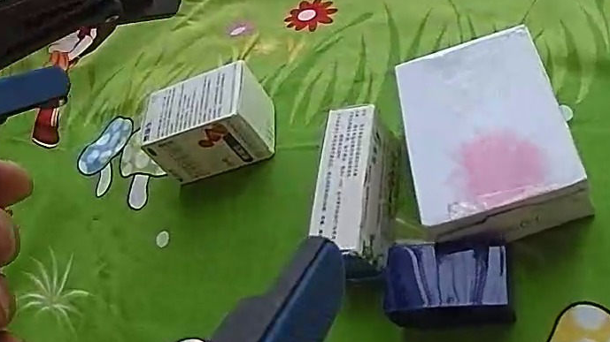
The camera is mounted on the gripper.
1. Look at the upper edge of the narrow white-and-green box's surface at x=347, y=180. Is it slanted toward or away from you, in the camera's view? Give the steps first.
Normal (right, down, forward): [-0.45, -0.50, -0.74]
Result: away
